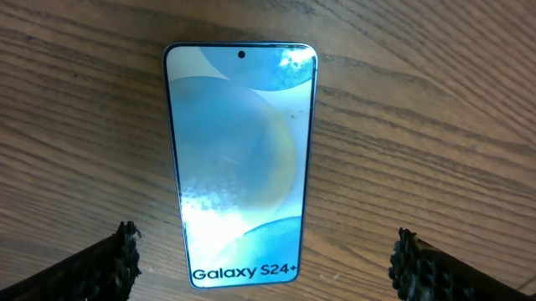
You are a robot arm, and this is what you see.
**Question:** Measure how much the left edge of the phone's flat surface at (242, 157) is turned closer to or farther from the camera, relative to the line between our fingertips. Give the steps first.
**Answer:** Normal (right, down, forward): [0.10, 0.38, -0.92]
Line between the fingertips: [1.00, 0.01, 0.00]
Result: 6 degrees closer to the camera.

